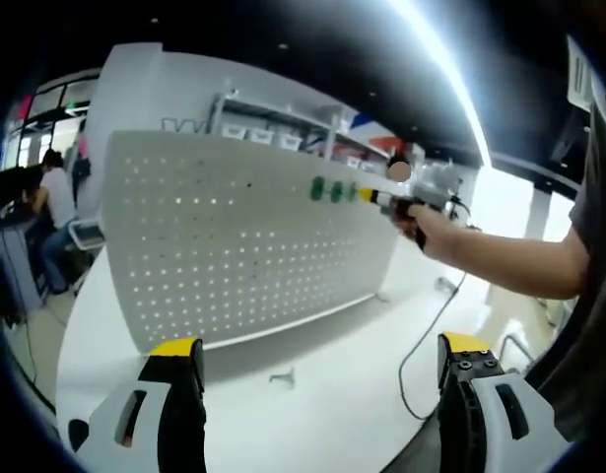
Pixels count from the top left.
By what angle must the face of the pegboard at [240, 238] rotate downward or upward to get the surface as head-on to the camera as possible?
Turn it up by 21°.

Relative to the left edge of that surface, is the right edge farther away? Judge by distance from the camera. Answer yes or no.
Yes.

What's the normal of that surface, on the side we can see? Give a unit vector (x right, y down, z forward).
(0.58, 0.34, -0.75)

